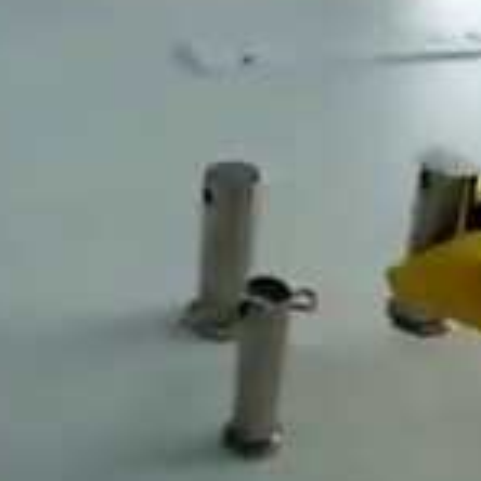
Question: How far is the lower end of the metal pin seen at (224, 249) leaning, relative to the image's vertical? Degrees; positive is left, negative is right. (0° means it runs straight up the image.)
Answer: 7

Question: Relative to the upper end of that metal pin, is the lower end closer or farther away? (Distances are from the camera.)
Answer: farther away

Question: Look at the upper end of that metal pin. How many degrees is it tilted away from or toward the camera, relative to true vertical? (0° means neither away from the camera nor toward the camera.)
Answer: away from the camera by 1°

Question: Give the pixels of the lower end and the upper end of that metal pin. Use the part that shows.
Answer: (213, 338) and (236, 160)

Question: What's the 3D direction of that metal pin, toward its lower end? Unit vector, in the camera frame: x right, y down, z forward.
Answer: [-0.12, 0.81, 0.57]

